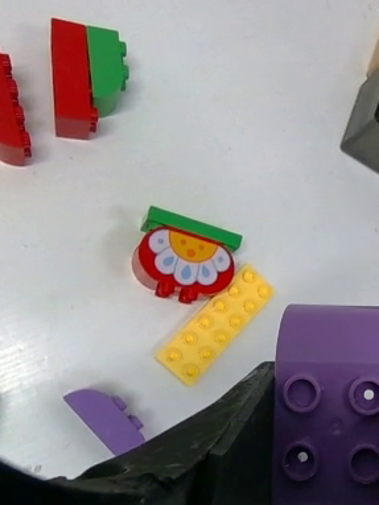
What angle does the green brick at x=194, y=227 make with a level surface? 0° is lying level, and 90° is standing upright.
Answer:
0 deg
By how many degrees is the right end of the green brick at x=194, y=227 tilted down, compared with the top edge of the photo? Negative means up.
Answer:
17
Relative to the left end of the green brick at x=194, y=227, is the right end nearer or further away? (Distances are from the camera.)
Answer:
further away
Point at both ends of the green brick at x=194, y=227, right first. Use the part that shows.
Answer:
x=241, y=242 and x=145, y=212
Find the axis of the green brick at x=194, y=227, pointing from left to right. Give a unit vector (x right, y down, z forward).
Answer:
(0.95, 0.27, 0.15)
